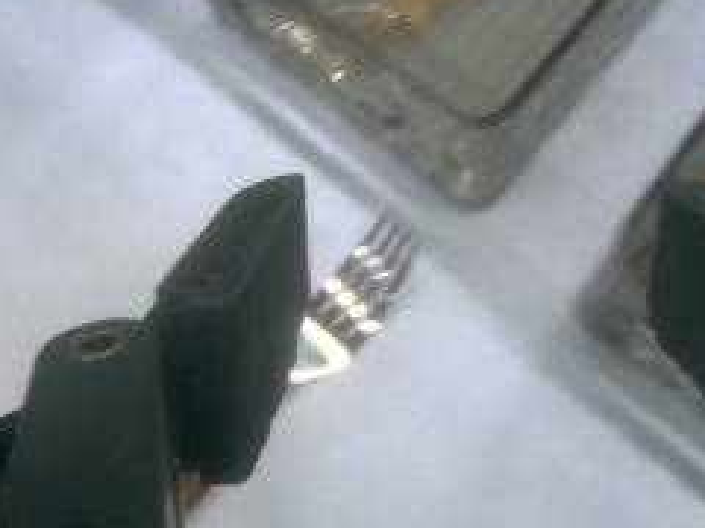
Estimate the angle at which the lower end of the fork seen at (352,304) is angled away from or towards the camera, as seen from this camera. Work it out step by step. Ends: lower (299,387); upper (401,225)
Axis, upper to lower (right, down, forward): x=-0.54, y=0.83, z=-0.13
Result: towards the camera by 5°
